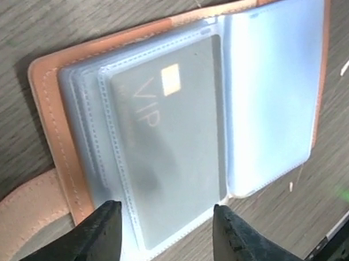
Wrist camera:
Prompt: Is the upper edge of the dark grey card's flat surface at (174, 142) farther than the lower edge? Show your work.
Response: Normal (right, down, forward): x=0.61, y=0.30, z=-0.73
Result: Nope.

